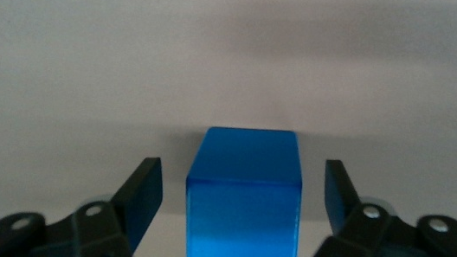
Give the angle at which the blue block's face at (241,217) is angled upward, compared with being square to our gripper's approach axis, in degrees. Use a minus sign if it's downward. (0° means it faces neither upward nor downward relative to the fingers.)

-3

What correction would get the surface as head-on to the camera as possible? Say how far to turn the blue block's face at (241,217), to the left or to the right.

Turn it to the right by 4°

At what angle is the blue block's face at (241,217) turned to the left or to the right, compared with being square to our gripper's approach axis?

0°

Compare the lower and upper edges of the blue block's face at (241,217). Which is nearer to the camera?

The upper edge

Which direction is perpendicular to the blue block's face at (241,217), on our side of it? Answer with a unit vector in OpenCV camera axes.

(-0.10, 0.39, -0.92)

